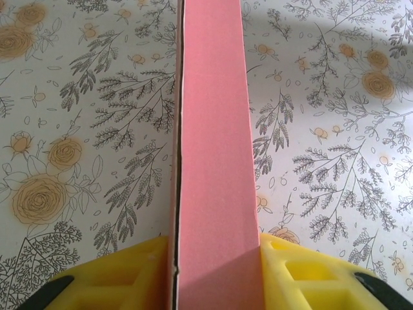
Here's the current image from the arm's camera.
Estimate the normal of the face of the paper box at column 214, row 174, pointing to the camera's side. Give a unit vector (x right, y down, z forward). x=0.17, y=-0.36, z=-0.92
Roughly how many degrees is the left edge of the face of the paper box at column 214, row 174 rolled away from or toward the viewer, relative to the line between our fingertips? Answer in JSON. {"direction": "toward", "degrees": 11}
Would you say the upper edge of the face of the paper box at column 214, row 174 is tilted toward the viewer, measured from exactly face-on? nope
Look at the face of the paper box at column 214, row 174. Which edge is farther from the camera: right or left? right
